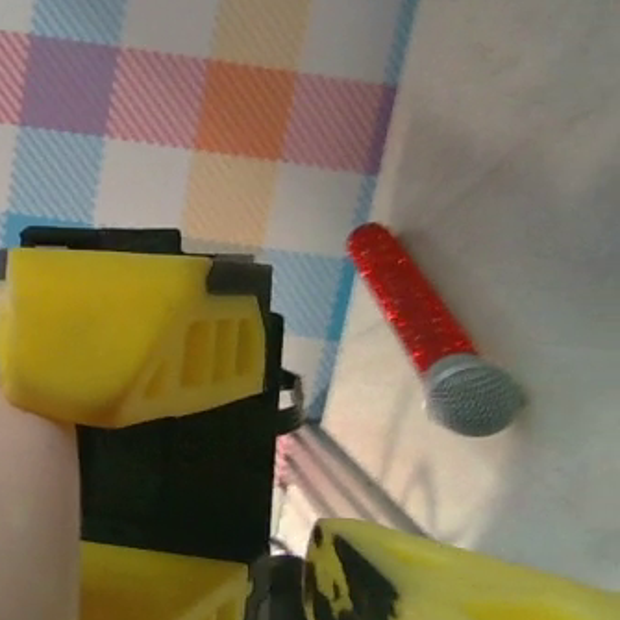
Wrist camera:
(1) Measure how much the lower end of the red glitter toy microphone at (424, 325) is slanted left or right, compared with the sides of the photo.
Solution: Right by 33 deg.
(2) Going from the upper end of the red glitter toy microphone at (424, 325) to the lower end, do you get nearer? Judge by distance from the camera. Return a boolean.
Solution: True
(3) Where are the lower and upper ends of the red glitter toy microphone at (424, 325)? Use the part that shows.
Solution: (495, 432) and (360, 226)
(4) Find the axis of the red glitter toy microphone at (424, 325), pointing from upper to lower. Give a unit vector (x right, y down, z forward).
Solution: (0.21, 0.54, -0.82)
